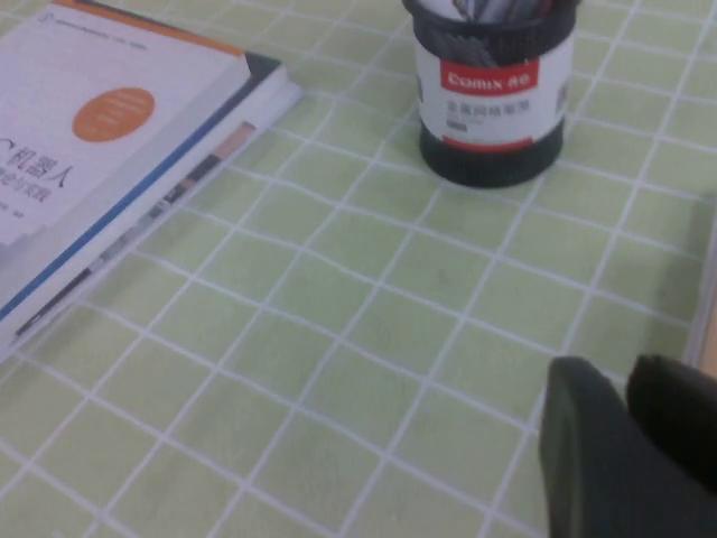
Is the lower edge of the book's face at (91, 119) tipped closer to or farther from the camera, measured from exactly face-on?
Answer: Closer
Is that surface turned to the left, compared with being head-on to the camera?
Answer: Yes
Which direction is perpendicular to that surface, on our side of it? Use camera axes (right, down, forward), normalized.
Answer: x=-0.11, y=-0.63, z=-0.77
